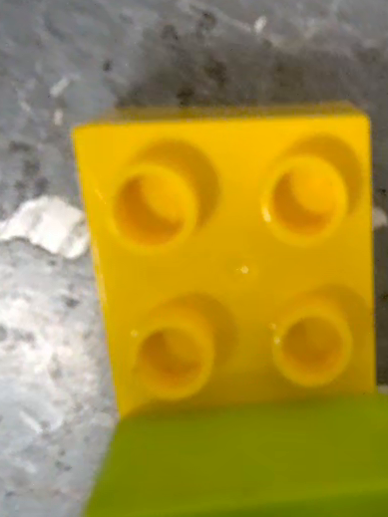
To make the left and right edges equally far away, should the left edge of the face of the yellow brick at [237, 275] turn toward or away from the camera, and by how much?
0°.
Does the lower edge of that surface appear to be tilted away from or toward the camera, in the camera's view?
Away.
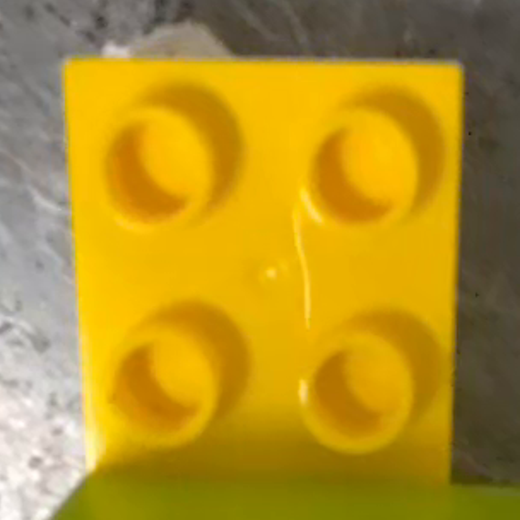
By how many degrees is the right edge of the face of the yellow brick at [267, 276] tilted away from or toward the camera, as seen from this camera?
7° toward.
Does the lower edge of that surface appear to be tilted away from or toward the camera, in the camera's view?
Away.
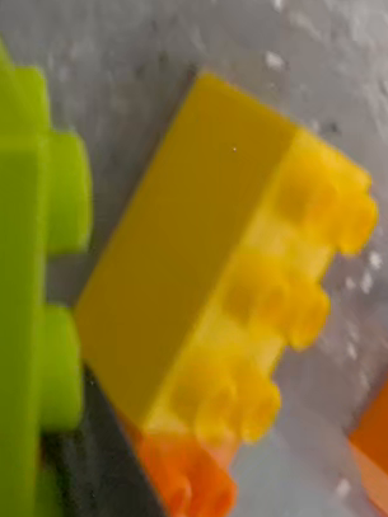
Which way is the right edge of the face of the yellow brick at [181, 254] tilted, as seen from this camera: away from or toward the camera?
Toward.
